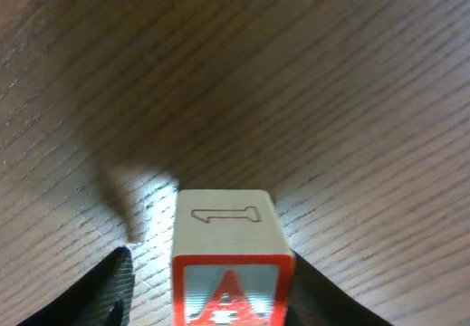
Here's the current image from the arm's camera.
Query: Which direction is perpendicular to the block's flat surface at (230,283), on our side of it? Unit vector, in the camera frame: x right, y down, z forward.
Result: x=0.12, y=0.35, z=-0.93
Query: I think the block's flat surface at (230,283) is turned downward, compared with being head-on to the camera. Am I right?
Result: Yep
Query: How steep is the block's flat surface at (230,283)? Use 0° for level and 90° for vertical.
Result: 5 degrees
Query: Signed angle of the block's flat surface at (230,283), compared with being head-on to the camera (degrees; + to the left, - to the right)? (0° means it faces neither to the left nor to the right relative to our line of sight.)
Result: -7
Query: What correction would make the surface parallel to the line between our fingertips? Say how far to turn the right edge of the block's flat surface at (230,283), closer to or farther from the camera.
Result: Turn it closer to the camera by 1 degree
